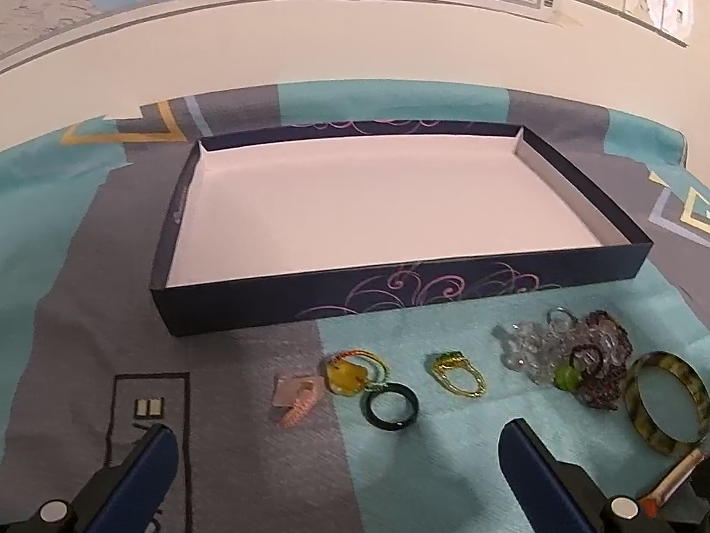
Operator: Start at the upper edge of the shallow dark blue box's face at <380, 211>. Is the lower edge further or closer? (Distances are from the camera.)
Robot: closer
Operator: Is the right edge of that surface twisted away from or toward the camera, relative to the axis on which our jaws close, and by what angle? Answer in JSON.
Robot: {"direction": "toward", "degrees": 1}
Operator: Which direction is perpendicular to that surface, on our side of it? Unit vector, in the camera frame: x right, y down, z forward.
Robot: (0.03, -0.75, -0.66)
